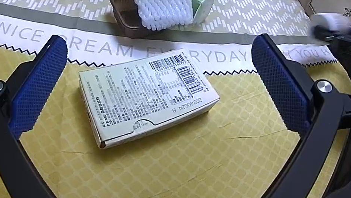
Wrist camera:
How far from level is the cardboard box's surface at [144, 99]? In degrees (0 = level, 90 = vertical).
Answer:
1°
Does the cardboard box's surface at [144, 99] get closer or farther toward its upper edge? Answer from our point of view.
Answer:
Farther
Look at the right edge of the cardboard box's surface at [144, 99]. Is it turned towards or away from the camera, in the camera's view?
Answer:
Away from the camera
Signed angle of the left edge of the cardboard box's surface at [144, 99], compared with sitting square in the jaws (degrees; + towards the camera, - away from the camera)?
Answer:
11
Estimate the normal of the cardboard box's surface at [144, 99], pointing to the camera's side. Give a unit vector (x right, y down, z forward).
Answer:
x=0.27, y=-0.46, z=-0.85
